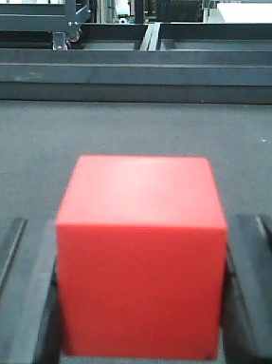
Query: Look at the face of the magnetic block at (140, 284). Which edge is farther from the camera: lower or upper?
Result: lower
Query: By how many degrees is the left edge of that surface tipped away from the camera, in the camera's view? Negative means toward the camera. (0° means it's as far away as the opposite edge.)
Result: -1
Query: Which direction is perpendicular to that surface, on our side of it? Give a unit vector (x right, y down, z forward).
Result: (0.00, 0.50, -0.86)
